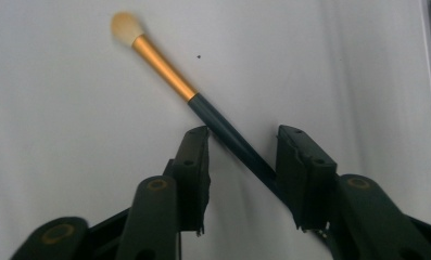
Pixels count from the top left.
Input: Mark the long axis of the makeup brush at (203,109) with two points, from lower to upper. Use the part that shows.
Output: (283,193) and (114,15)
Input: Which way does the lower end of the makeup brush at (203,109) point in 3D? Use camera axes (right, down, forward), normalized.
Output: [0.69, 0.72, 0.11]
